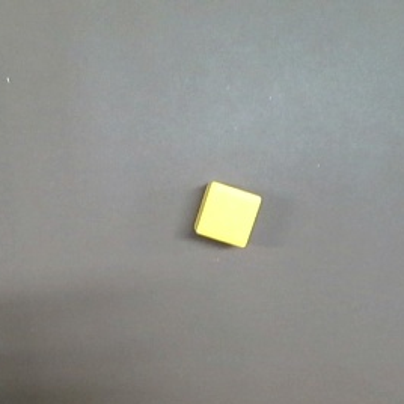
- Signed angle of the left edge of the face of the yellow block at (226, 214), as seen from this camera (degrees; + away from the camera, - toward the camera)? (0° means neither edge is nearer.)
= -2
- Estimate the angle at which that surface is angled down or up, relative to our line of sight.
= down by 5°
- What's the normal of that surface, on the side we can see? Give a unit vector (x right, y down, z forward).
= [0.00, 0.06, -1.00]
